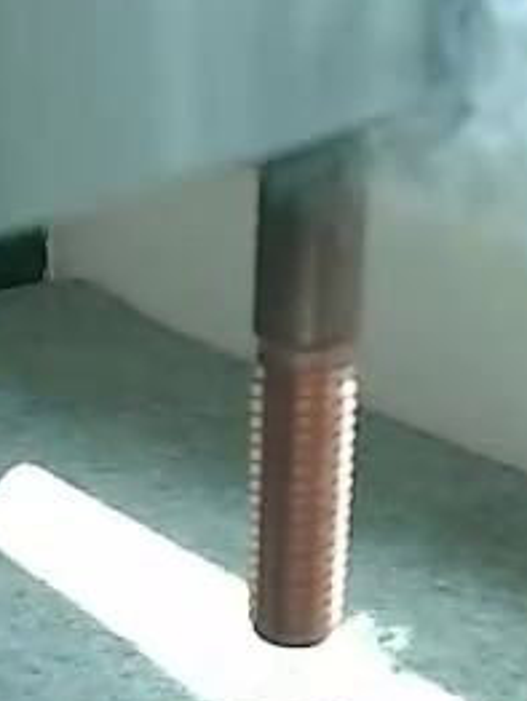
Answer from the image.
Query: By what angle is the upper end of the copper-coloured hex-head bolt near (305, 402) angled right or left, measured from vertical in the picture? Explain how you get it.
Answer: Ends: upper (315, 138); lower (295, 646)
Result: 2° right
